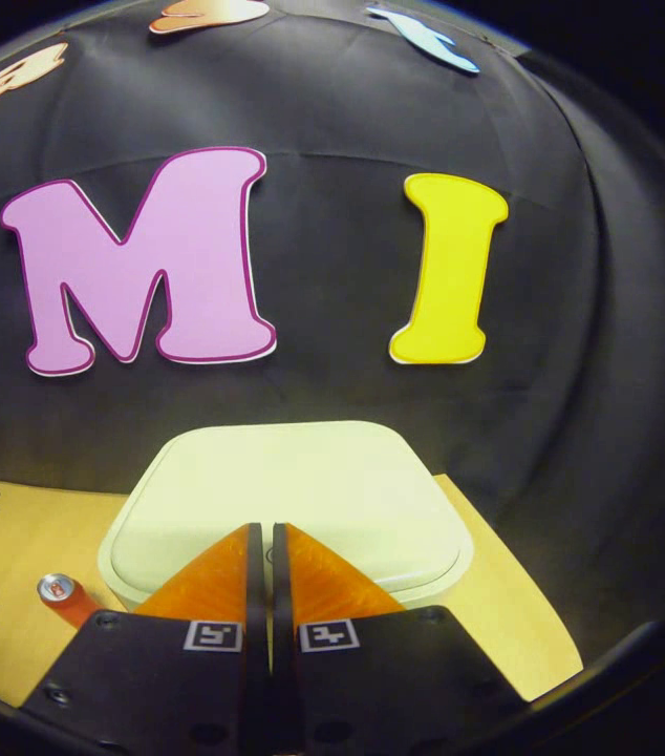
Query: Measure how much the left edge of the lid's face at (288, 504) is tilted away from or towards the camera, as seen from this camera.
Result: 2 degrees away
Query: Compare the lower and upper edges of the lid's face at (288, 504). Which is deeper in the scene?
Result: upper
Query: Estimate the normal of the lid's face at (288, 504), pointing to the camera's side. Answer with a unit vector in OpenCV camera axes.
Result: x=0.01, y=-0.95, z=-0.31
